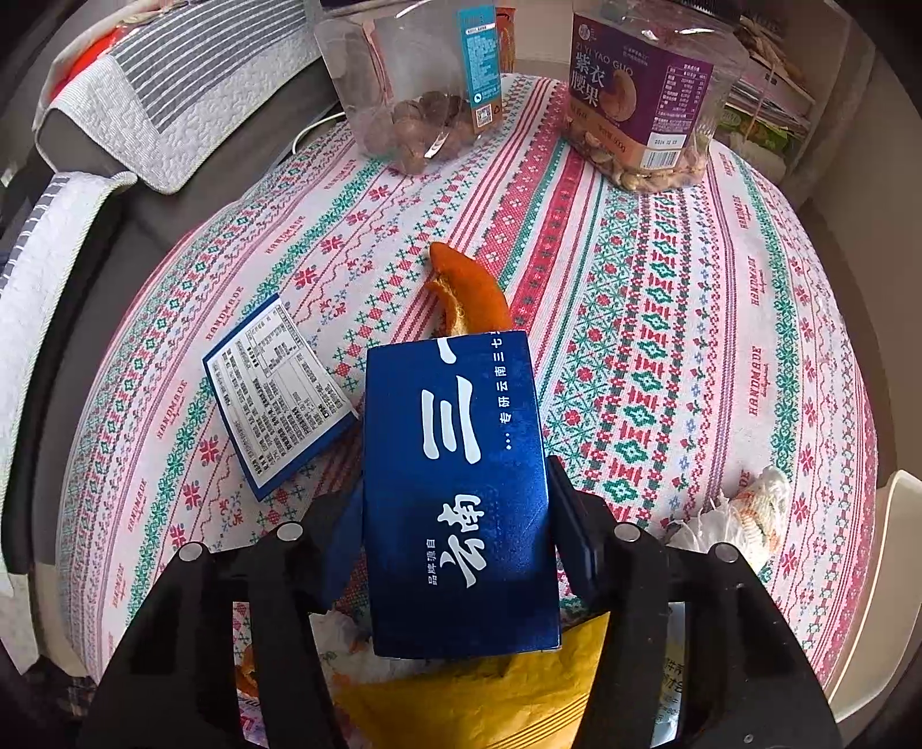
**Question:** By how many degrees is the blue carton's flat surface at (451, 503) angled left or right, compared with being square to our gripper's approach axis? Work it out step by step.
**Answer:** Normal (right, down, forward): x=-0.06, y=-0.40, z=-0.91
Fingers: x=0.00, y=-0.25, z=0.97
Result: left by 5 deg

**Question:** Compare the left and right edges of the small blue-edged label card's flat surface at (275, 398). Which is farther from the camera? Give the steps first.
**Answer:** Normal (right, down, forward): x=-0.09, y=-0.41, z=-0.91
Result: left

